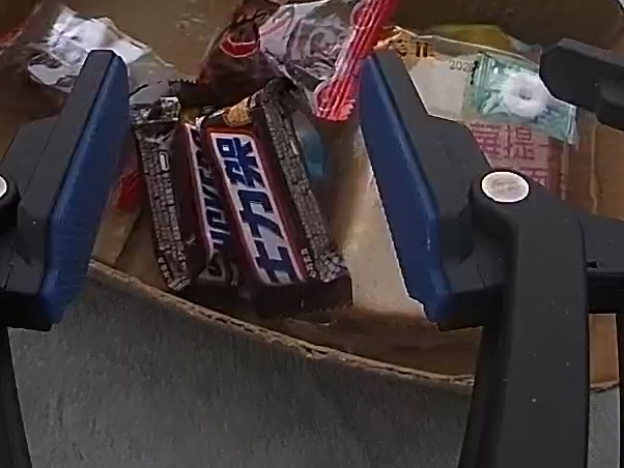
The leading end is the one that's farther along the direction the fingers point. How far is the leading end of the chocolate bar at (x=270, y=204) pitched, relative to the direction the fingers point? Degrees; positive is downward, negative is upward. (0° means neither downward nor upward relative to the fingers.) -49
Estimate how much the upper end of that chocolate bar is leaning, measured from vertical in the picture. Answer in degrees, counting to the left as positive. 19
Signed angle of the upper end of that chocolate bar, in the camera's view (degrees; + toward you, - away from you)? 3
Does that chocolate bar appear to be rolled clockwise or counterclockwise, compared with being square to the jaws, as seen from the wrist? Counterclockwise
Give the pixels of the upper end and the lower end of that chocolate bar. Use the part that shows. (x=233, y=92) and (x=308, y=315)
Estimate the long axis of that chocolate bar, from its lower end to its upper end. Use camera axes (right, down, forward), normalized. (-0.32, -0.94, -0.11)
